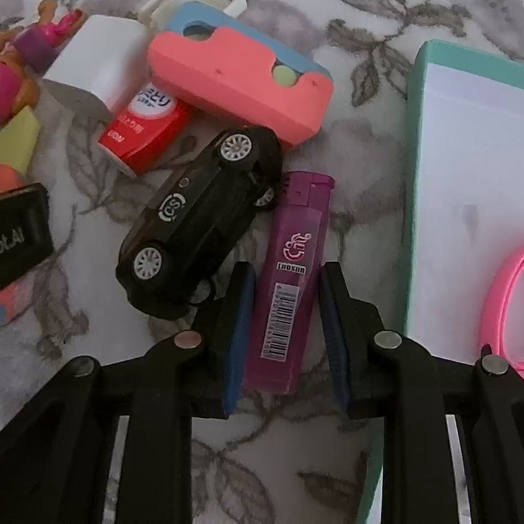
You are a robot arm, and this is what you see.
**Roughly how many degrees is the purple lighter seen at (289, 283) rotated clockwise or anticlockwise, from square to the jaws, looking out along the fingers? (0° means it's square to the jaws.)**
clockwise by 14°

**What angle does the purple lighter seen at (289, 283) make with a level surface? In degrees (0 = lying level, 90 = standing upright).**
0°

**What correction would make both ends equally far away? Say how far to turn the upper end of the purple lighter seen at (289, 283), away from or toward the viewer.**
turn it toward the viewer by 4°

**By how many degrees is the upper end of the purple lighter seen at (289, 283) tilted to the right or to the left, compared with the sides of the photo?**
right by 12°

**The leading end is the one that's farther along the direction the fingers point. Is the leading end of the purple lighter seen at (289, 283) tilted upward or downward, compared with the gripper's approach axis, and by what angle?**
up by 55°

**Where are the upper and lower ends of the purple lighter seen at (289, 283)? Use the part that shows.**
(311, 172) and (265, 393)

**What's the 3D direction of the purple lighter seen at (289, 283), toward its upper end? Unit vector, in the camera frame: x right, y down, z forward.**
(0.21, -0.97, 0.11)

